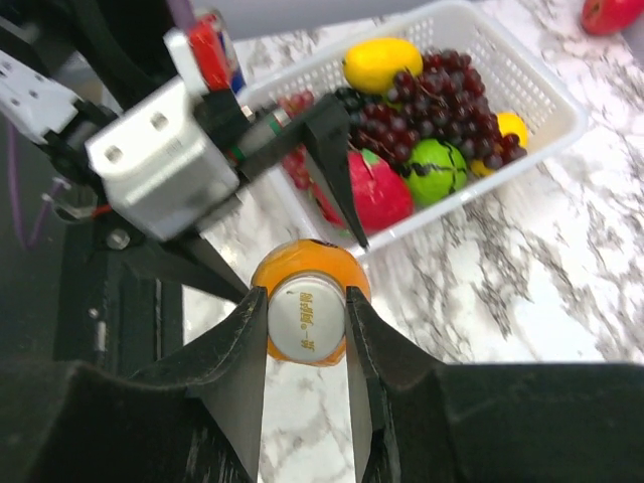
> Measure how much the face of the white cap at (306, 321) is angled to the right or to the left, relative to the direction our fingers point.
3° to the left
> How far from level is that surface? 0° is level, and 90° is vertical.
29°
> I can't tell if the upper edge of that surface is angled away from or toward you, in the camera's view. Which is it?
toward me
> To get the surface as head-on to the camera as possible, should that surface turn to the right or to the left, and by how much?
turn it 5° to the right
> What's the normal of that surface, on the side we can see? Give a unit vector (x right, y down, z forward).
x=-0.05, y=0.12, z=-0.99
